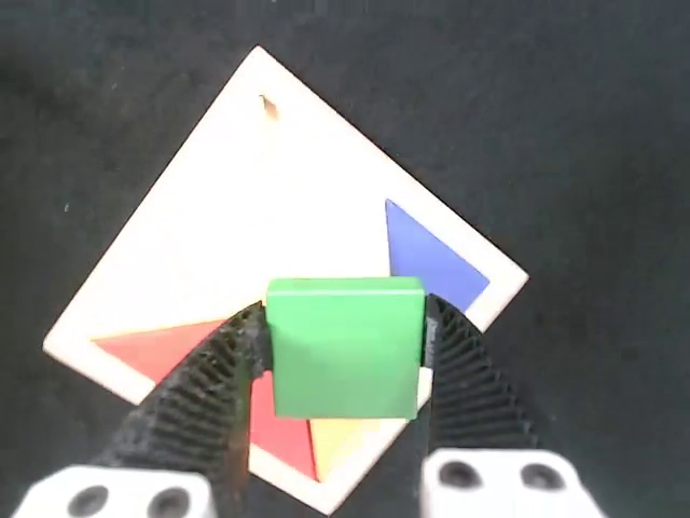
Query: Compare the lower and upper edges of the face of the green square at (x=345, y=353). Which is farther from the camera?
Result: lower
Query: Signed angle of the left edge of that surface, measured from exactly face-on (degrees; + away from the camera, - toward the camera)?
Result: 1
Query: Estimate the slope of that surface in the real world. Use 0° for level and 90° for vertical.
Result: 11 degrees
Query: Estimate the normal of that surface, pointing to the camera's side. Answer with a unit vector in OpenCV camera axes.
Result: x=-0.01, y=0.34, z=-0.94
